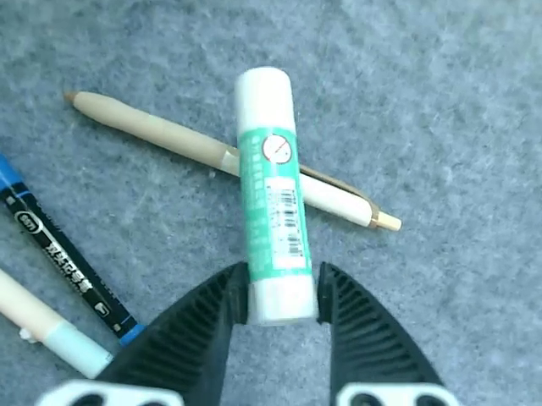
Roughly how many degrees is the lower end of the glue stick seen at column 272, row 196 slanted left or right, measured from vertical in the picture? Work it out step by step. Ends: lower column 284, row 324; upper column 259, row 67
Result: Right by 6°.
